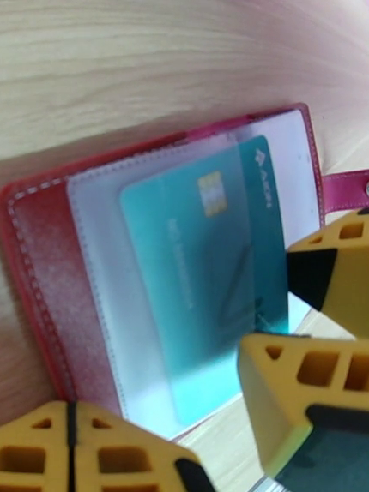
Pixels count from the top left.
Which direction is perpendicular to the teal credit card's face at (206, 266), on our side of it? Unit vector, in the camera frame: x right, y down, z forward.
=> (0.59, 0.14, -0.80)
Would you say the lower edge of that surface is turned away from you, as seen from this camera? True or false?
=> true
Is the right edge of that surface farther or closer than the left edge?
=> farther
